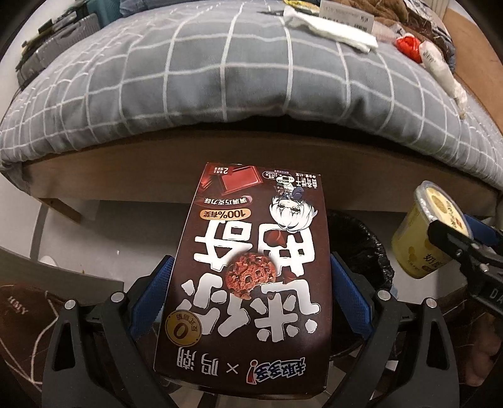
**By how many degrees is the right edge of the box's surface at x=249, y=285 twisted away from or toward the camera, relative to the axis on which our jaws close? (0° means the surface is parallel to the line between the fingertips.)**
1 degree away from the camera.

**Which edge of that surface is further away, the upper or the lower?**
The upper edge.

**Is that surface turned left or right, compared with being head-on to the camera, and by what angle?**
2 degrees right.

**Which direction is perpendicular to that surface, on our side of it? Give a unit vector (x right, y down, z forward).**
(0.03, -0.60, -0.80)

